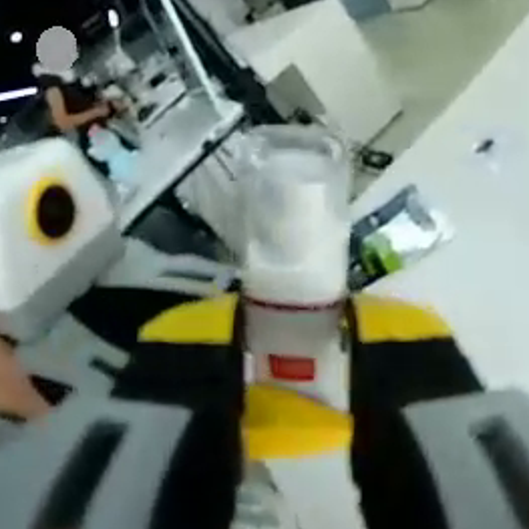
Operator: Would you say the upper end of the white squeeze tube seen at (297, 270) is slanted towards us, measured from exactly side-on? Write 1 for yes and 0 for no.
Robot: 1
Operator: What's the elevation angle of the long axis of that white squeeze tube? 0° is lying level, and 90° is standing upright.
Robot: 50 deg
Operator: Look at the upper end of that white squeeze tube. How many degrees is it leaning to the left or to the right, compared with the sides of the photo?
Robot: 2 deg right
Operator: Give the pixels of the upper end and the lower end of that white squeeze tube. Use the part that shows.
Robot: (301, 127) and (293, 410)
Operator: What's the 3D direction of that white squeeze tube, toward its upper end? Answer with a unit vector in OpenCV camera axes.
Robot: x=0.01, y=-0.92, z=-0.39
